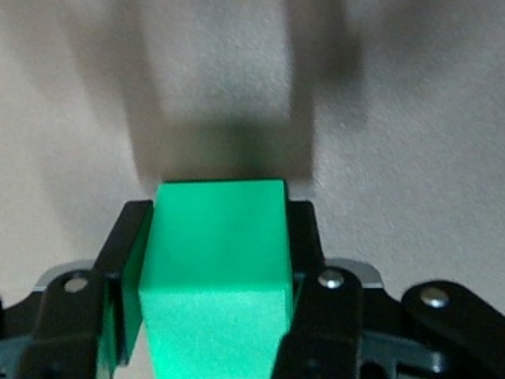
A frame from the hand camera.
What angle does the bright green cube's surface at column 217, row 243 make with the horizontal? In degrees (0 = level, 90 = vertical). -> 90 degrees.
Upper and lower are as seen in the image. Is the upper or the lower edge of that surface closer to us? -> Lower.
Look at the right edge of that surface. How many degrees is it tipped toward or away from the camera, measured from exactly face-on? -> Toward by 6 degrees.
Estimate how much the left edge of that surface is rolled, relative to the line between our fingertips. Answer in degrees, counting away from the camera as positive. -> 2
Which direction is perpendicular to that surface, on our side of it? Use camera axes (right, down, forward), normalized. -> [-0.04, -0.75, -0.66]
